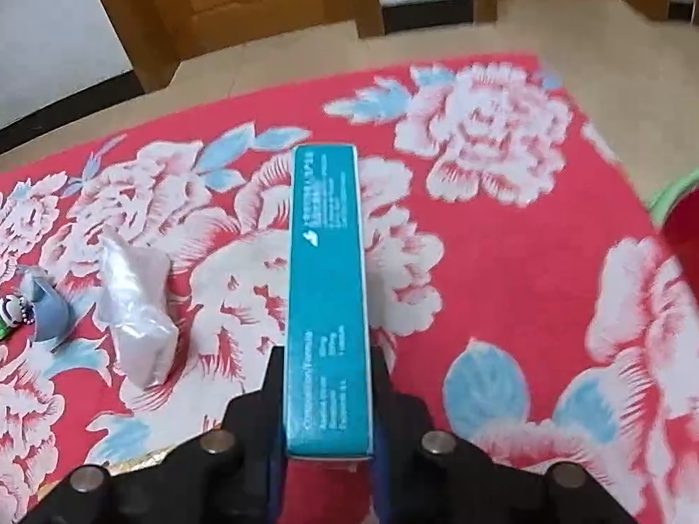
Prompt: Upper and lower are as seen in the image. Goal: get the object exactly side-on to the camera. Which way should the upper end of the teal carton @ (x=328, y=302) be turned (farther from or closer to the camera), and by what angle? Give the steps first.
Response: Ends: upper (x=325, y=144); lower (x=331, y=459)
Axis, lower to upper (right, down, forward): x=-0.04, y=-0.87, z=0.49
Result: Turn it closer to the camera by 28 degrees

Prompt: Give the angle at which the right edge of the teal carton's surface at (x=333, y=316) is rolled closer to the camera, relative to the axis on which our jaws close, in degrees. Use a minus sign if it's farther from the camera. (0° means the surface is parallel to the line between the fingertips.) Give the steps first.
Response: Normal (right, down, forward): x=0.03, y=-0.49, z=-0.87
Line between the fingertips: x=1.00, y=0.00, z=0.06
Result: 2

